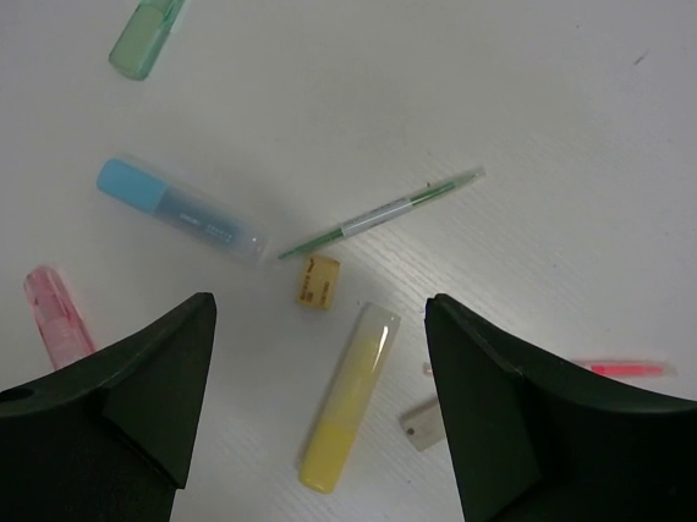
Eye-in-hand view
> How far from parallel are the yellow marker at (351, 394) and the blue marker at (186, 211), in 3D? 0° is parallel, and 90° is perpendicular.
88°
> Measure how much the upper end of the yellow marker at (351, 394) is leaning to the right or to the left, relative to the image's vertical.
22° to the right
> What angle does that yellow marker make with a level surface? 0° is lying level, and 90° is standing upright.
7°
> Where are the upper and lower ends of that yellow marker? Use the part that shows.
(385, 309) and (313, 489)
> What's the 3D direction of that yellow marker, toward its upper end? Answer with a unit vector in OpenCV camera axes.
x=0.38, y=-0.91, z=0.14
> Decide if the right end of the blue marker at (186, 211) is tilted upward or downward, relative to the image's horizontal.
downward
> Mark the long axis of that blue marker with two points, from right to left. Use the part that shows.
(264, 249) and (100, 170)
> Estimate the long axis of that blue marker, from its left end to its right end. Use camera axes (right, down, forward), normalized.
x=0.90, y=0.43, z=0.11
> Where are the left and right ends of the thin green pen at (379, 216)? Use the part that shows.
(278, 259) and (484, 170)
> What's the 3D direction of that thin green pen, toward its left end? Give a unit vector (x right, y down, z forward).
x=-0.92, y=0.40, z=-0.01
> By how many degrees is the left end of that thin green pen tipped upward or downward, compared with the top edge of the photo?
24° downward
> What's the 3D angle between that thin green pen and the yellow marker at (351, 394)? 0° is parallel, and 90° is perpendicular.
44°
